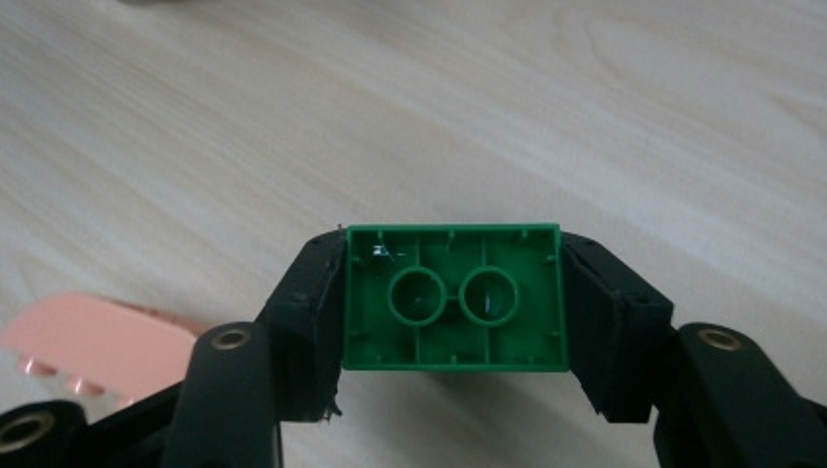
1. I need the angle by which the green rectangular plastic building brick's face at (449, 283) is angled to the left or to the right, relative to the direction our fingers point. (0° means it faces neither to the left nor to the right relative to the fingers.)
To the left by 4 degrees
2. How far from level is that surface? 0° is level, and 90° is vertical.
4 degrees
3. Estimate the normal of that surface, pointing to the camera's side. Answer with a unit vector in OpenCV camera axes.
(-0.05, -0.25, -0.97)
